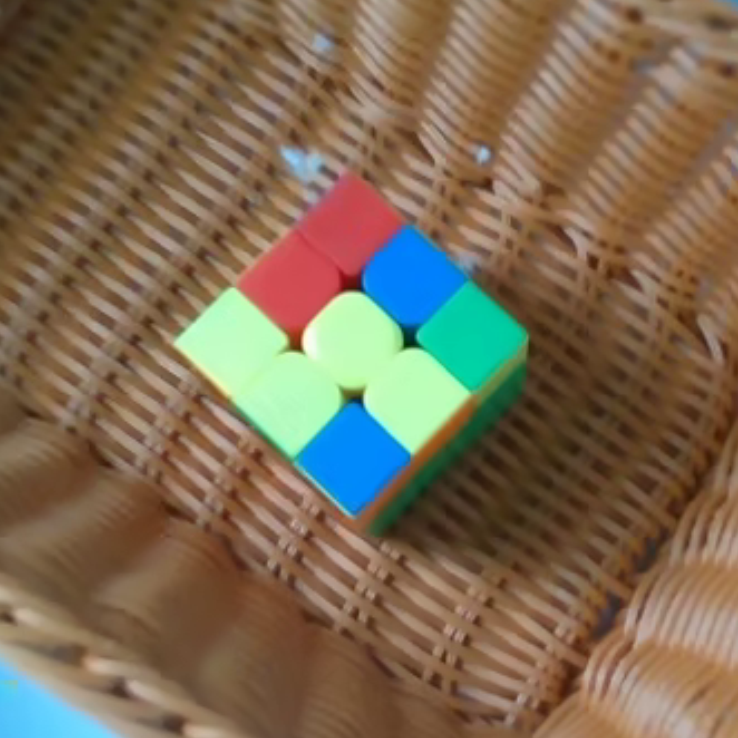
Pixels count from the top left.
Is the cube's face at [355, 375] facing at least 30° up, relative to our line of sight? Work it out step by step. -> Normal (right, down, forward): [-0.04, -0.24, -0.97]
Result: no
